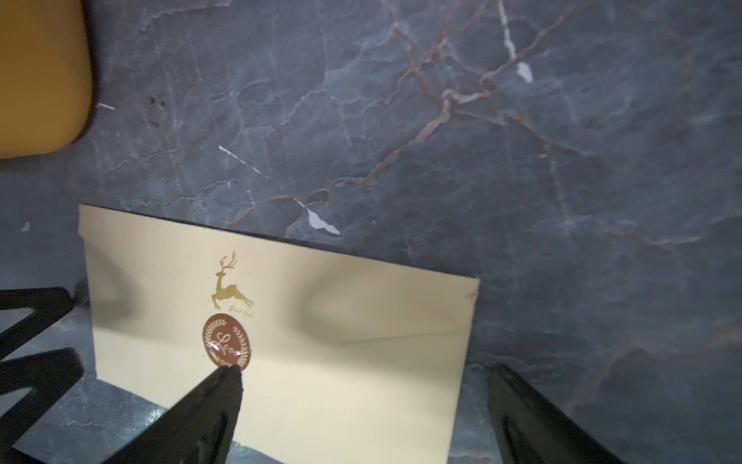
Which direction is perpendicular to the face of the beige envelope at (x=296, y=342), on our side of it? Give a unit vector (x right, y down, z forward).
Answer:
(-0.27, 0.17, -0.95)
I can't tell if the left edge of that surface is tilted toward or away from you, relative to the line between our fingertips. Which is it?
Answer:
Away.
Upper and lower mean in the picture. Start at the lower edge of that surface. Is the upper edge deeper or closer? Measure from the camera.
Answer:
Closer.
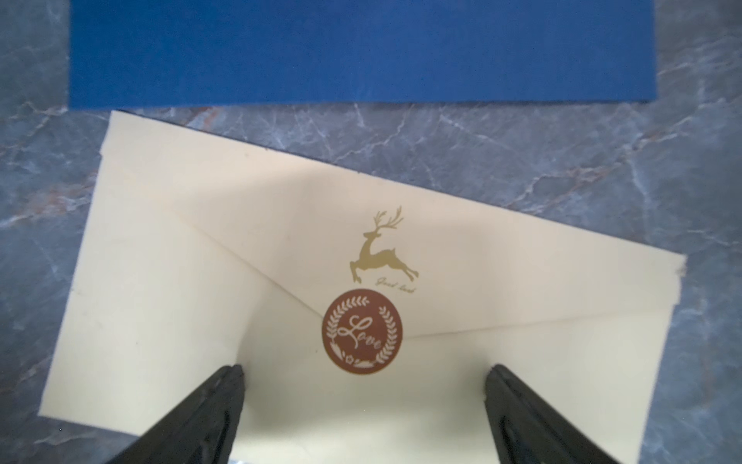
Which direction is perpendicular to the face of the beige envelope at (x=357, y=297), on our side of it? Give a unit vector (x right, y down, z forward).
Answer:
(0.02, 0.00, -1.00)
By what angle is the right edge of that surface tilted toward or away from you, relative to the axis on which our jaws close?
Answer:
0°.
